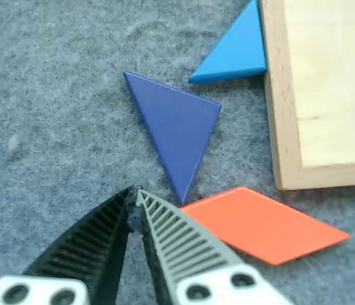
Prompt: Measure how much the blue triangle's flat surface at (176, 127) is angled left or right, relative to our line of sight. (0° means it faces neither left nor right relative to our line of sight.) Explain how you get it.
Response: Normal (right, down, forward): [-0.01, -0.06, -1.00]
Result: 1° left

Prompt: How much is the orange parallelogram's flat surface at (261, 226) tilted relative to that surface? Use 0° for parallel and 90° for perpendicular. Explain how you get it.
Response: Normal (right, down, forward): [-0.01, -0.10, -1.00]
Other normal: [-0.01, -0.06, -1.00]
Result: 2°

